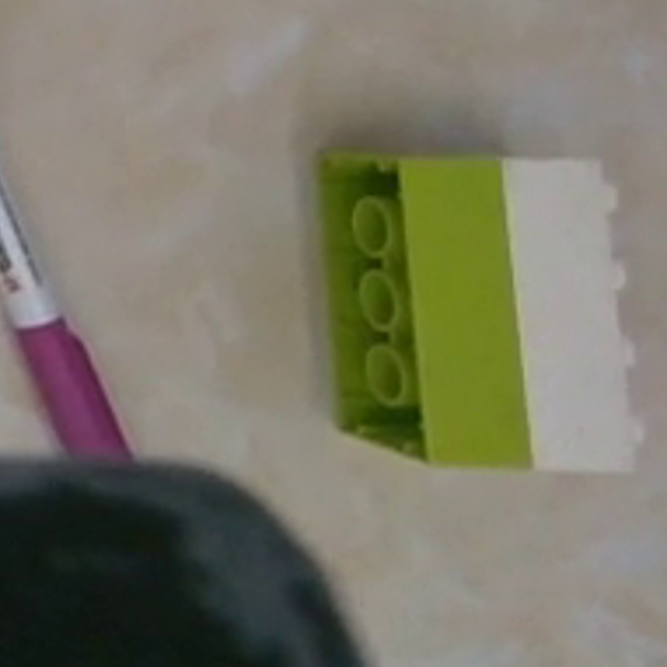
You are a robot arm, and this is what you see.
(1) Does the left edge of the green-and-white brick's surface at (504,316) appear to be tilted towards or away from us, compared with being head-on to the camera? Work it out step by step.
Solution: Normal (right, down, forward): (0.49, 0.11, -0.86)
Result: Towards.
